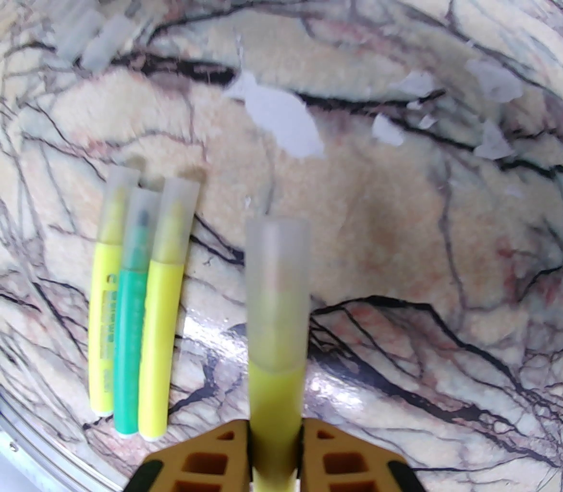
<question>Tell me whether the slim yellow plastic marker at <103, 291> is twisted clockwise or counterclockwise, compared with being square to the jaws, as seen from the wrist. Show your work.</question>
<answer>Ends: upper <124, 167>; lower <102, 416>
Axis, lower to upper (right, down, forward): (0.22, -0.97, -0.07)
Fingers: (-0.01, -0.45, 0.89)
Result: CW</answer>
